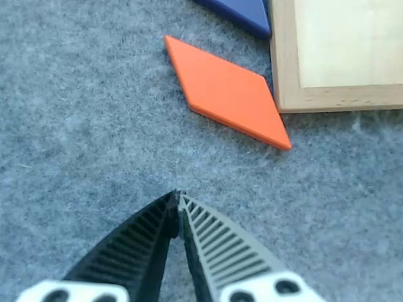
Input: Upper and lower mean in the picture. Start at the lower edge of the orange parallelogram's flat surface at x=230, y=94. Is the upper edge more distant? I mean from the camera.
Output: yes
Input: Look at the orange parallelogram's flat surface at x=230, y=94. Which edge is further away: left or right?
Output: right
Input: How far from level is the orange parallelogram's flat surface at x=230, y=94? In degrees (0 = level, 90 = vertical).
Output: 11 degrees
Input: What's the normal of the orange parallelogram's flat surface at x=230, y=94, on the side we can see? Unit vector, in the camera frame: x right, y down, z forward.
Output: [0.10, -0.27, -0.96]
